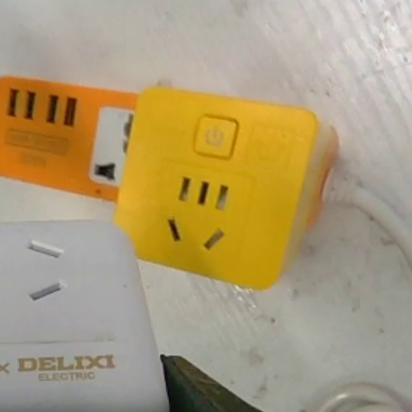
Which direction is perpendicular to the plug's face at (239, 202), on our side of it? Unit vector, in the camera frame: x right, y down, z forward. (-0.23, 0.08, -0.97)
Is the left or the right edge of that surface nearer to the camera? The right edge
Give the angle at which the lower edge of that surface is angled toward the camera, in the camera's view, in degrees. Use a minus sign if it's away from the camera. -4
